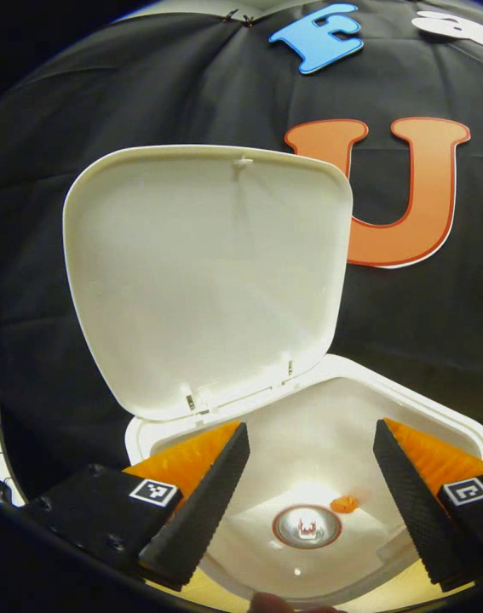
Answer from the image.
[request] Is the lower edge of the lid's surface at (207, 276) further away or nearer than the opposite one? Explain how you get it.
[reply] Normal (right, down, forward): [0.49, 0.33, -0.81]
Result: Further away
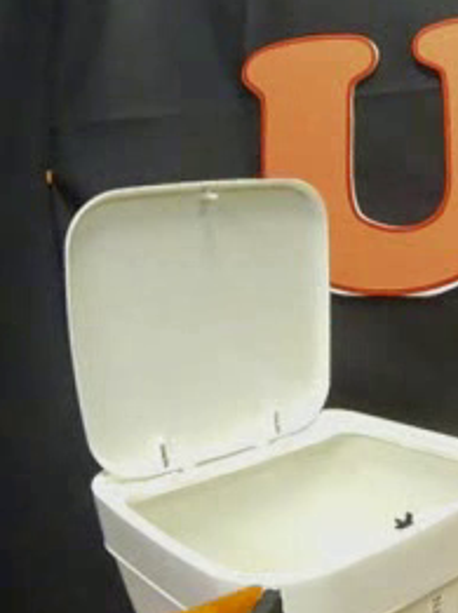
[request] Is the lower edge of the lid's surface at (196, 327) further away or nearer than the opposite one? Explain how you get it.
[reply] Normal (right, down, forward): [0.59, 0.14, -0.80]
Result: Further away
